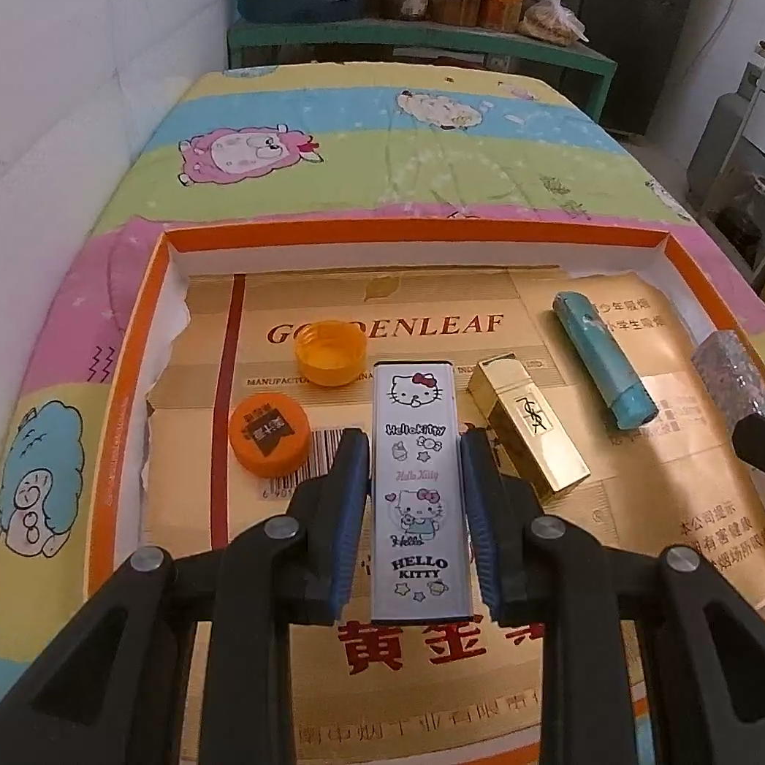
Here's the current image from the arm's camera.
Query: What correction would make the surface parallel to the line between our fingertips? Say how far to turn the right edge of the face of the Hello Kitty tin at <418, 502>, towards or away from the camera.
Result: turn it towards the camera by 5°
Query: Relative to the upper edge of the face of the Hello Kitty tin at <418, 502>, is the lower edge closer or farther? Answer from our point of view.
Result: closer
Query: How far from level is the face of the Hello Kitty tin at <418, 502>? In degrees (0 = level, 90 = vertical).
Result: 7°
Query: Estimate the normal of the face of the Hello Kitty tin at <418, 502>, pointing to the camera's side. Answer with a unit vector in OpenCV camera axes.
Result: (0.04, -0.47, -0.88)
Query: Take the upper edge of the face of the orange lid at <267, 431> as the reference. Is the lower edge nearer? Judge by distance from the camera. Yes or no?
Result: yes
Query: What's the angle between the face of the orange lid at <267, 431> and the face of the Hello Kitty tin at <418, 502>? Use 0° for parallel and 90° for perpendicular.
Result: 5°
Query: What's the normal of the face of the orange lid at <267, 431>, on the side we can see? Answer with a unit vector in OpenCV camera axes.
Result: (0.12, -0.49, -0.87)
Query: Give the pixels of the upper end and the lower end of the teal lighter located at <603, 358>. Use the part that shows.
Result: <562, 290> and <641, 427>
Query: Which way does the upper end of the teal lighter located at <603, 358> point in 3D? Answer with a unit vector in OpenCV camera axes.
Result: (-0.16, -0.79, 0.59)
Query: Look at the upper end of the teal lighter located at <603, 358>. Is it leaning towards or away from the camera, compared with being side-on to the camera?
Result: away from the camera
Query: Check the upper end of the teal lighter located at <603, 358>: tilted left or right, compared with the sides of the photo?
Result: left
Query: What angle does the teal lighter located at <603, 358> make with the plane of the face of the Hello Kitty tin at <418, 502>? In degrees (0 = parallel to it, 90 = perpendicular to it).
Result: 9°
